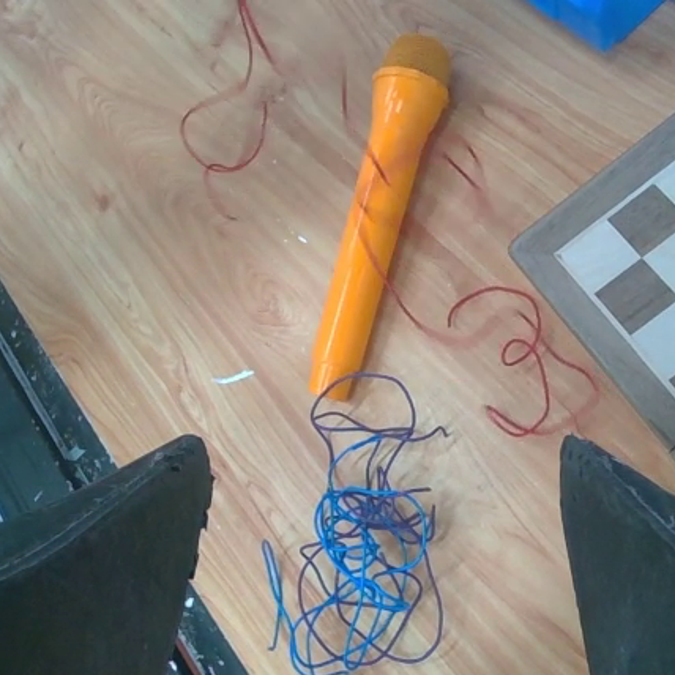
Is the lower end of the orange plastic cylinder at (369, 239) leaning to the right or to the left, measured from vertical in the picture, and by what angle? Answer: Left by 15 degrees
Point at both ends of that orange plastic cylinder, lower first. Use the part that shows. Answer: (327, 396) and (415, 69)
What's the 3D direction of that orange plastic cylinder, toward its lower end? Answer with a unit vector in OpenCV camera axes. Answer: [-0.26, 0.96, -0.04]
